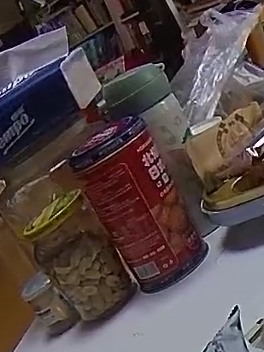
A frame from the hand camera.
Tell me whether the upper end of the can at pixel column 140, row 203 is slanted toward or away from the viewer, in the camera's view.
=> toward
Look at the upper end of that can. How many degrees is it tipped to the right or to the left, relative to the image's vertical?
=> 23° left
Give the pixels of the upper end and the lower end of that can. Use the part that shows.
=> column 108, row 125 and column 175, row 282
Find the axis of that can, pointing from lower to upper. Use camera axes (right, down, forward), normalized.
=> [-0.42, -0.88, -0.23]
